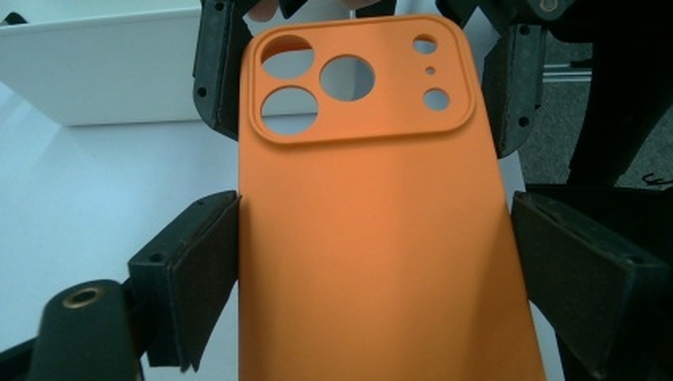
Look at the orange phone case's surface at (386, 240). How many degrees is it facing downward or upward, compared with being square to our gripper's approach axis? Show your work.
Normal (right, down, forward): [-0.02, -0.30, -0.95]
Fingers: [0.00, -0.30, 0.95]
Result: 35 deg up

